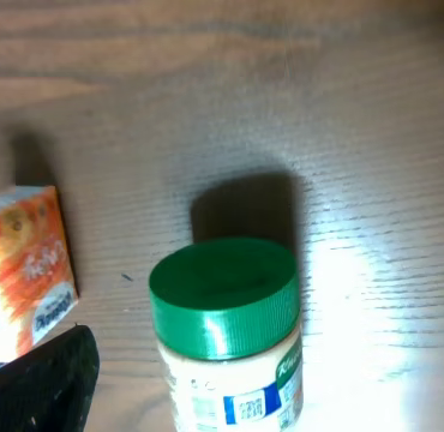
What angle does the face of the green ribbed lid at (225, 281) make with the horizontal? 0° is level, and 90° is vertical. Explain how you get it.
Normal (right, down, forward): [-0.11, -0.90, -0.42]
Up: [-0.25, 0.36, -0.90]
Result: 86°
